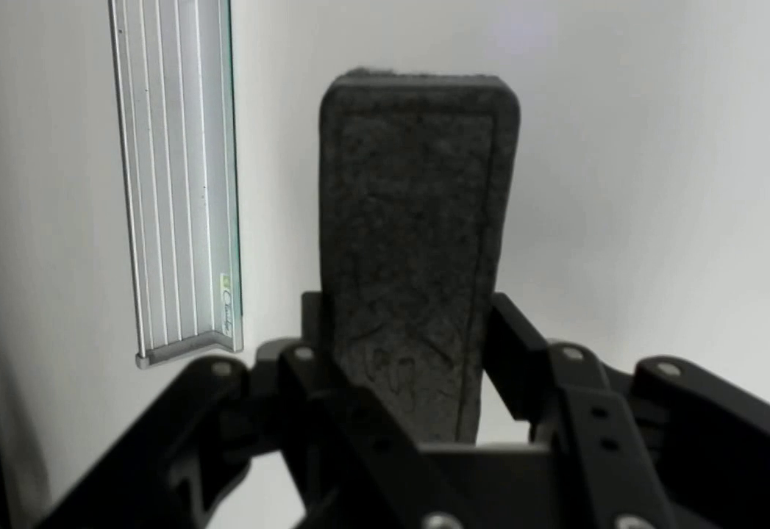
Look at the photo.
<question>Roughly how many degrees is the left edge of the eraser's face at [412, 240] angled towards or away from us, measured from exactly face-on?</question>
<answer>6 degrees towards us.</answer>
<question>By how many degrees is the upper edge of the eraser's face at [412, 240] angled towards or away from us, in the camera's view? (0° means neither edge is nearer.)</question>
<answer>18 degrees towards us.</answer>
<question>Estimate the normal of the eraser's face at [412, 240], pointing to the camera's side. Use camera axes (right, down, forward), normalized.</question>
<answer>(0.06, 0.34, -0.94)</answer>
